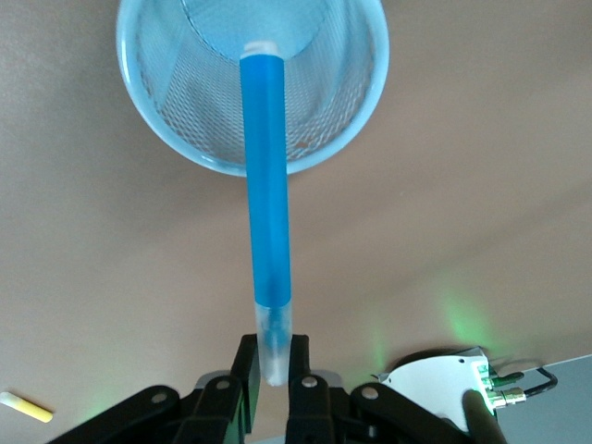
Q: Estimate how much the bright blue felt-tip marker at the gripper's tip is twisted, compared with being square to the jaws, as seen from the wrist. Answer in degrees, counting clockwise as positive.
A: -1
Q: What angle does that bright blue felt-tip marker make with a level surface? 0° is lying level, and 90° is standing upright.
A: 29 deg
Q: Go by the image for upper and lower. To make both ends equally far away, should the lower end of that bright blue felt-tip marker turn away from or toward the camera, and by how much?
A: turn it 21 deg toward the camera
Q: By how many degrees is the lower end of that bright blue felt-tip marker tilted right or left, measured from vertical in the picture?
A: 3 deg right
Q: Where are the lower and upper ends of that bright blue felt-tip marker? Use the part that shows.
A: (277,385) and (261,41)
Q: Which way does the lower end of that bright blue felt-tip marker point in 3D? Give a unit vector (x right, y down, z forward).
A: [0.02, 0.95, 0.31]
